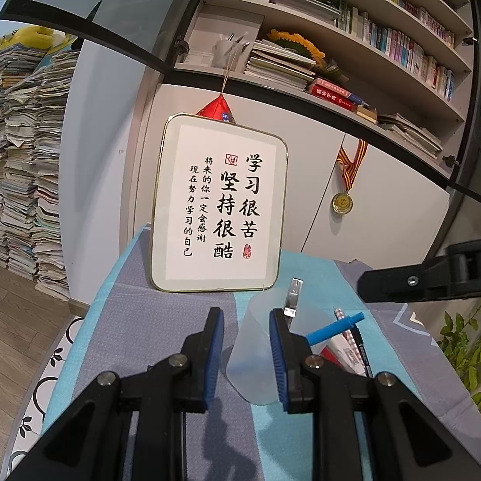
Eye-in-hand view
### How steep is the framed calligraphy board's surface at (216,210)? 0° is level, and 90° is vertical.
64°

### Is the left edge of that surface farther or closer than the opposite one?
closer

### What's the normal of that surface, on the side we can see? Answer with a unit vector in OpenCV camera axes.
[0.41, 0.07, -0.91]

